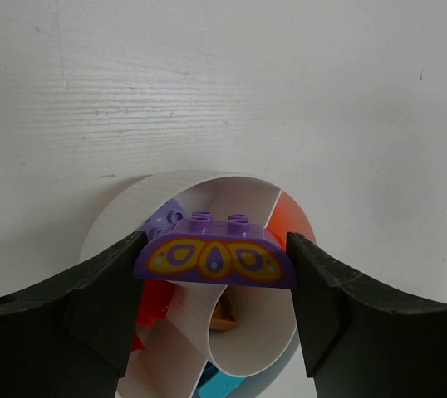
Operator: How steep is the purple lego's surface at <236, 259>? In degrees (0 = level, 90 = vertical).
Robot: 36°
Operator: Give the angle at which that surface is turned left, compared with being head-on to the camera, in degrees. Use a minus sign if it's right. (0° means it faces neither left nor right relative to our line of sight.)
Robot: -2
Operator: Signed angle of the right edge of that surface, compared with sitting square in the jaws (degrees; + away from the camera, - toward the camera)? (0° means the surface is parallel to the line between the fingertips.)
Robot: 1
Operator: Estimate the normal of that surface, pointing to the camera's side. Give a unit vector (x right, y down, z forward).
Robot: [-0.01, -0.09, -1.00]
